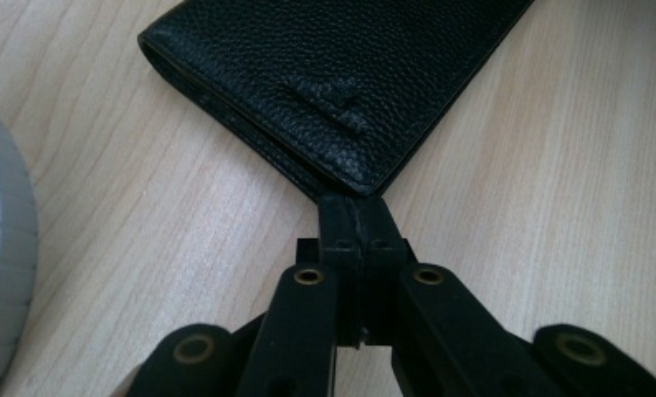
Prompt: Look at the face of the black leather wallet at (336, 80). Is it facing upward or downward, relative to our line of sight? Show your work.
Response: Normal (right, down, forward): [0.19, -0.30, -0.93]
Result: up

